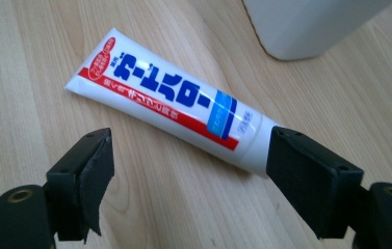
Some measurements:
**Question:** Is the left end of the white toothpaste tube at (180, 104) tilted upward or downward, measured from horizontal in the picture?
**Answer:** Up.

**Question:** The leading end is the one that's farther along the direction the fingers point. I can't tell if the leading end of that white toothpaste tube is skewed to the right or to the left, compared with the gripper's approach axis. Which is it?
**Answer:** Left.

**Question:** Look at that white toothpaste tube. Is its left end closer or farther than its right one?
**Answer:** Farther.

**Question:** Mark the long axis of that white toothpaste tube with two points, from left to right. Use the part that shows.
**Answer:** (83, 49) and (276, 158)

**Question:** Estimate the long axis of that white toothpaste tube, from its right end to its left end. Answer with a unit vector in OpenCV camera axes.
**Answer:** (-0.86, -0.50, 0.07)

